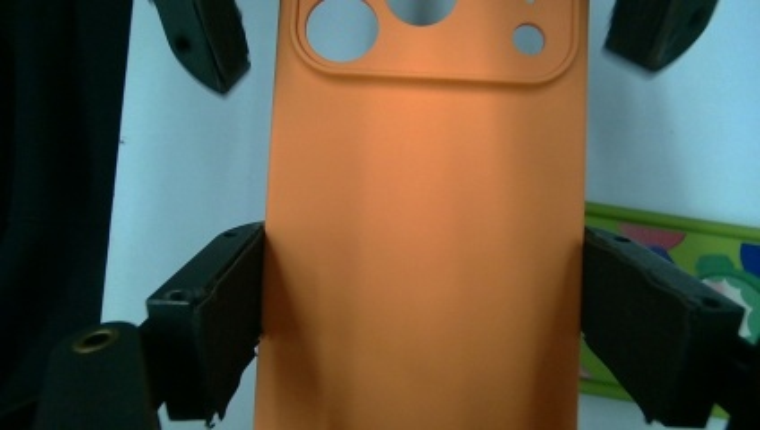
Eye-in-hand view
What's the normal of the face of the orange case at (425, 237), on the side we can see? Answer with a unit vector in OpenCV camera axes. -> (-0.02, -0.02, -1.00)
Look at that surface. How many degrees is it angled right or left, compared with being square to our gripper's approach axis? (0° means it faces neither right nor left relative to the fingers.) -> Left by 2°.
